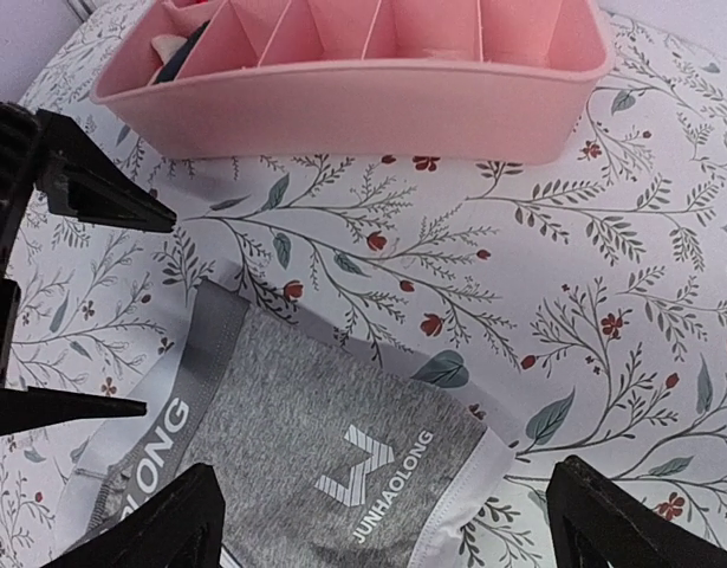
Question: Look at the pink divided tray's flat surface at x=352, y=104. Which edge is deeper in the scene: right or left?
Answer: left

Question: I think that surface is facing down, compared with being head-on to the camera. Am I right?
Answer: yes

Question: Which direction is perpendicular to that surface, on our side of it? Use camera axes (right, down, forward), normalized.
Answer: x=-0.14, y=0.96, z=-0.23

